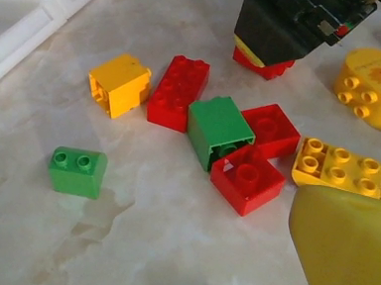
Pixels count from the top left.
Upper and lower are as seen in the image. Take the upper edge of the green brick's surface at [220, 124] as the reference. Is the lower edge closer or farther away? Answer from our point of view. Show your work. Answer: Normal (right, down, forward): x=0.05, y=-0.60, z=-0.80
Result: closer
